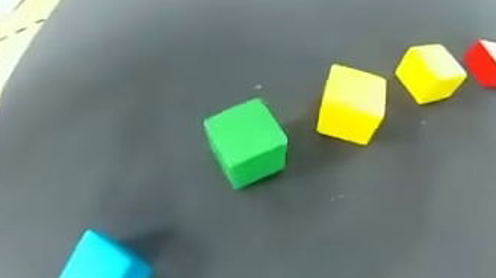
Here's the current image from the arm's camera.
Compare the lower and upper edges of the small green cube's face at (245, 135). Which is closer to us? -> Lower
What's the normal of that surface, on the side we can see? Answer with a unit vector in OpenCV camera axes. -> [-0.05, -0.51, -0.86]
